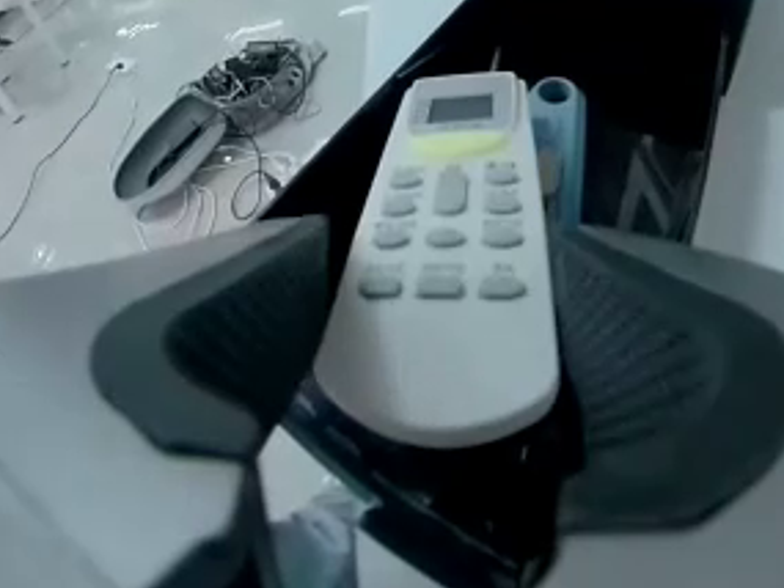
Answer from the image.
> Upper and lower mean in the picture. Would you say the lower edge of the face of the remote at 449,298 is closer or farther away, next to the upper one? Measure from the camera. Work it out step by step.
Normal (right, down, forward): (-0.16, -0.48, -0.87)
Result: closer
